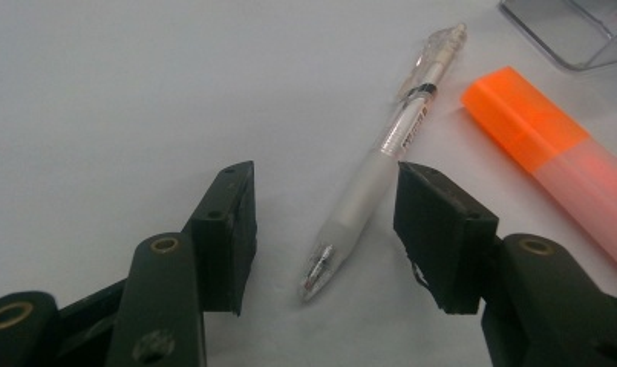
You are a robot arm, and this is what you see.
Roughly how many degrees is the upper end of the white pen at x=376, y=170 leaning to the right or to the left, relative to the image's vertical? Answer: Right by 28°
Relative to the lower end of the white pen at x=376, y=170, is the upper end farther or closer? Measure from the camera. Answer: Farther
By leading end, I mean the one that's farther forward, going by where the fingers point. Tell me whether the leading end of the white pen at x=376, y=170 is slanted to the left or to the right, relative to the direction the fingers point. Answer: Right
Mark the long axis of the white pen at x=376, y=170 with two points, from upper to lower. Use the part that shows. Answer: x=456, y=22 and x=305, y=301
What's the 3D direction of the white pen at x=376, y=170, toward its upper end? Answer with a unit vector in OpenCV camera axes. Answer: x=0.48, y=-0.74, z=0.48
